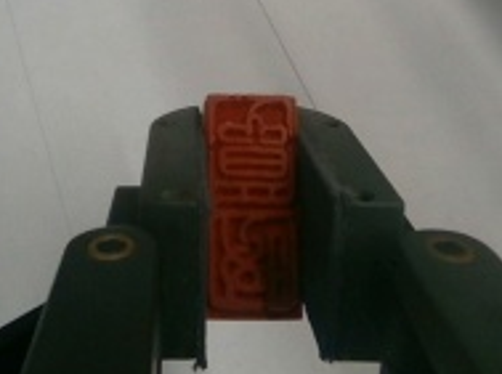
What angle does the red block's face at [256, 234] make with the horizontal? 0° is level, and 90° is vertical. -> 17 degrees
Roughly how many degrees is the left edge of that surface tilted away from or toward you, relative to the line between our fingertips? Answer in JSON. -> {"direction": "toward", "degrees": 2}
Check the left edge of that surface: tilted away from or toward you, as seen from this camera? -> Toward
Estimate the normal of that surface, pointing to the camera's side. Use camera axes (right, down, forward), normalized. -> [0.14, -0.08, -0.99]
